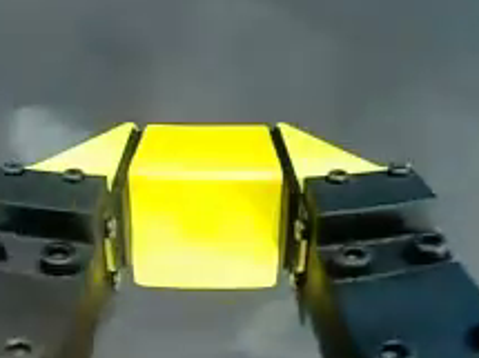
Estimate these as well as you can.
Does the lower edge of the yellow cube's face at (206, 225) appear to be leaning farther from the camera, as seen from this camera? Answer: Yep.
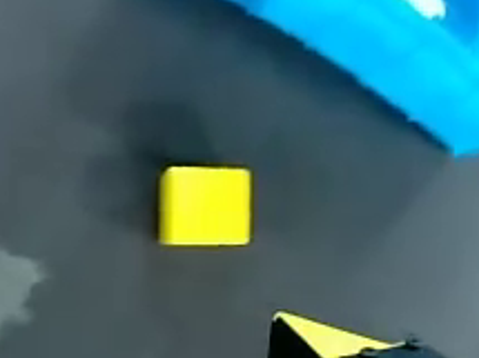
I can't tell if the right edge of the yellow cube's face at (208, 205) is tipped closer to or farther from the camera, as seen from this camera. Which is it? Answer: Farther from the camera.
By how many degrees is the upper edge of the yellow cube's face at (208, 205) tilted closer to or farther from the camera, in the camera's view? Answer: Farther from the camera by 3 deg.
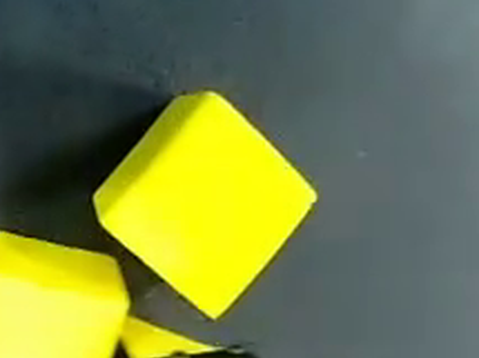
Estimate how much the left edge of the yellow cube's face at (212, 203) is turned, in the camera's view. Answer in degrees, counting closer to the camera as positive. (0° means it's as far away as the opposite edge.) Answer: 18
